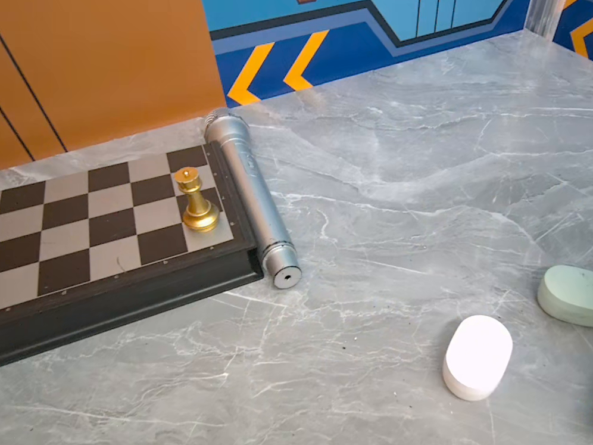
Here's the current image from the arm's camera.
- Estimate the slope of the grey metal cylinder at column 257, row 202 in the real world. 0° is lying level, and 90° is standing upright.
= 4 deg
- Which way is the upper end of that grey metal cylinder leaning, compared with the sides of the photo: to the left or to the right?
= left
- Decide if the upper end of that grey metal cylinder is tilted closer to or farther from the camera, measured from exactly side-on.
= farther
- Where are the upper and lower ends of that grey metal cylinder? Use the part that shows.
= column 219, row 108 and column 291, row 286
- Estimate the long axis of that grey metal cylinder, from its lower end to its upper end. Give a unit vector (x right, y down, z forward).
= x=-0.32, y=-0.66, z=0.68
